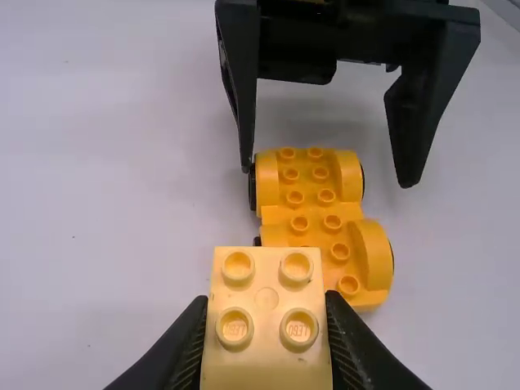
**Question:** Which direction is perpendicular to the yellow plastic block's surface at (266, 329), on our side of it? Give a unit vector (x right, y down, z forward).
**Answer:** (-0.03, -0.57, -0.82)

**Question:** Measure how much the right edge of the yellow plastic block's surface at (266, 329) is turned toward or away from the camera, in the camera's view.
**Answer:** Toward by 1°

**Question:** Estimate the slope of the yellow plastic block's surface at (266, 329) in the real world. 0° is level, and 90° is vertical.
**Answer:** 5°

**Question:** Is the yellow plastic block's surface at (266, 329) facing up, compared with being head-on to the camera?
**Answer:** Yes

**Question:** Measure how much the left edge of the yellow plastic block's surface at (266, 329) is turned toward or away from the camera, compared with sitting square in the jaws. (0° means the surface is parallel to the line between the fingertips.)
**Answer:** Away by 1°

